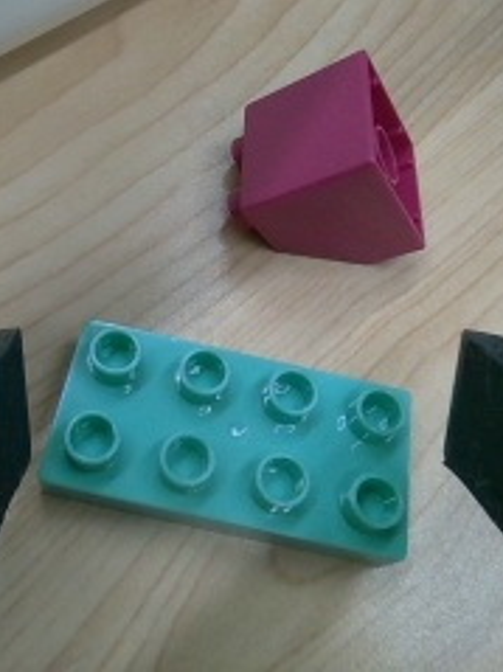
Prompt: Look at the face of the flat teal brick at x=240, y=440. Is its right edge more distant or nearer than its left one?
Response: More distant

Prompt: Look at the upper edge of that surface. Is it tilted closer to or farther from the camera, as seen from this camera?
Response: Farther

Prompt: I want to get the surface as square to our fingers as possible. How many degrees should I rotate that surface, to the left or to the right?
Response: Turn it 8° left

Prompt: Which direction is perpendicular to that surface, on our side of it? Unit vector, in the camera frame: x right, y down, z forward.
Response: [0.21, -0.38, -0.90]

